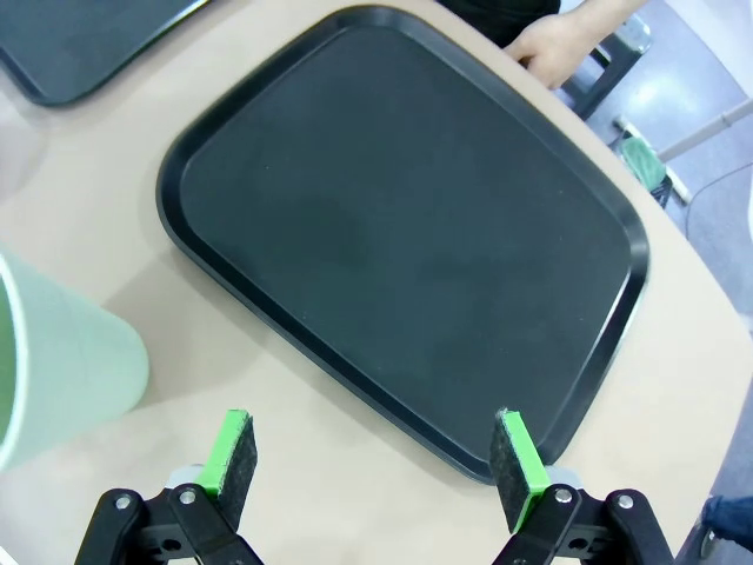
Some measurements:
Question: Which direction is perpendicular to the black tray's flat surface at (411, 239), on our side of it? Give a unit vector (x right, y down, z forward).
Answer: x=0.19, y=-0.17, z=-0.97

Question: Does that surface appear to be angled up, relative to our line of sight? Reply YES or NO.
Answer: YES

